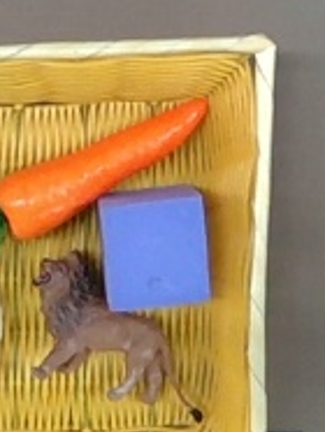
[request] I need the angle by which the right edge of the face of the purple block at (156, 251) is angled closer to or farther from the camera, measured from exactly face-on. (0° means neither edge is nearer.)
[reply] Farther by 4°
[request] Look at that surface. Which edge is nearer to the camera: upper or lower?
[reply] Upper
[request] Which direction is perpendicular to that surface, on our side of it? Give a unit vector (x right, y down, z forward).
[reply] [0.08, 0.15, -0.99]
